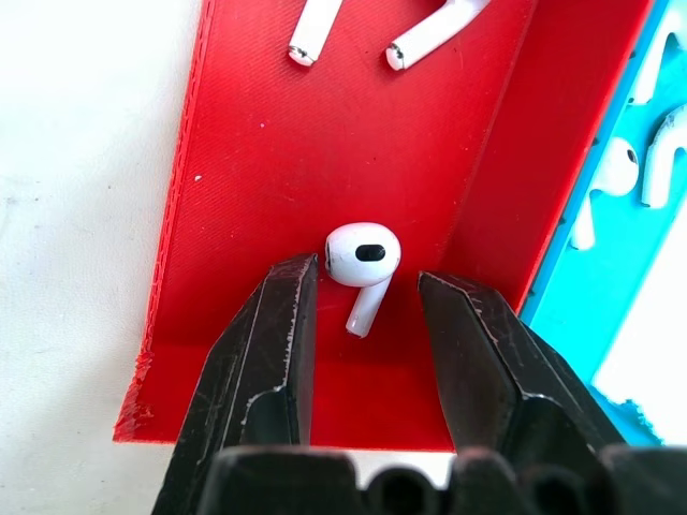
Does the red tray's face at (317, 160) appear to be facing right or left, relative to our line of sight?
right

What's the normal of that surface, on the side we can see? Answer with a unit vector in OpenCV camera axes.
(0.27, 0.31, -0.91)

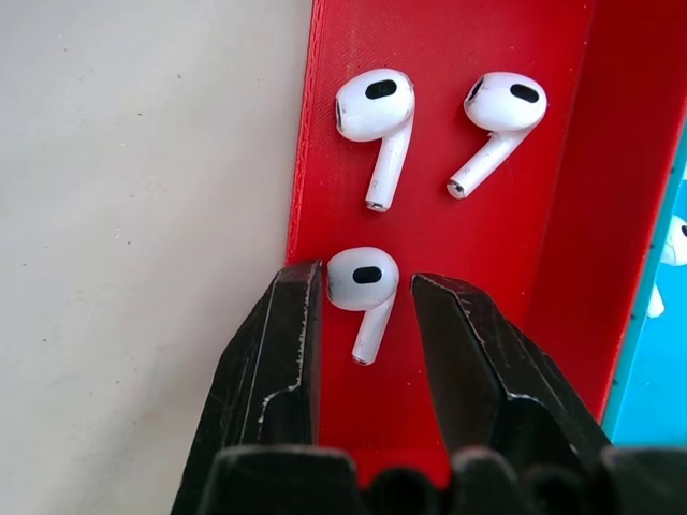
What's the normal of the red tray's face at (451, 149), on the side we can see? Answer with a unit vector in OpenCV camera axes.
(0.20, 0.19, -0.96)

